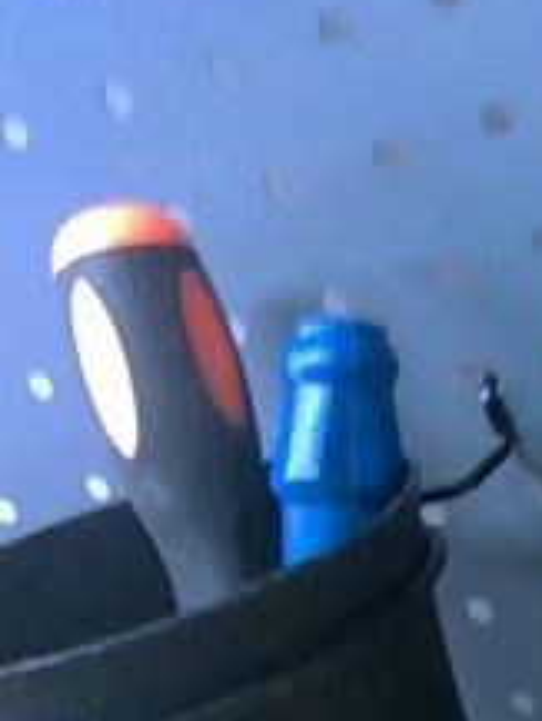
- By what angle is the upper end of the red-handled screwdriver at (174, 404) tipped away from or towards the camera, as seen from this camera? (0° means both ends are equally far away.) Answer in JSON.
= {"direction": "away", "degrees": 3}
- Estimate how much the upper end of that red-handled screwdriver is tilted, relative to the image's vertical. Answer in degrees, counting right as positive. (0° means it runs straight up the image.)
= -20
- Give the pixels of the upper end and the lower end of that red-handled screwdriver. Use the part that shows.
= (103, 205) and (243, 592)
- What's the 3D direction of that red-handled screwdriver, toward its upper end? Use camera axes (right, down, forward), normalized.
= x=-0.28, y=-0.96, z=0.07
